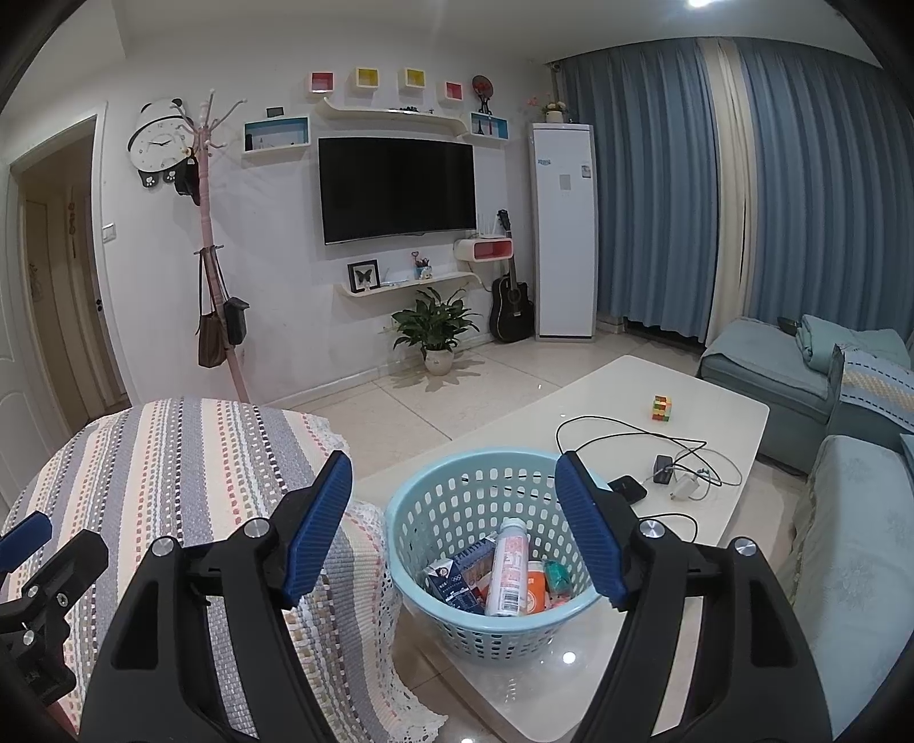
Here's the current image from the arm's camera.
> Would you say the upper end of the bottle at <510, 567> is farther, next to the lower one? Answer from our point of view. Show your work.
Ends: upper <515, 517>; lower <503, 617>
Axis, lower to upper (right, down, forward): x=0.19, y=-0.33, z=0.92
Result: Yes.
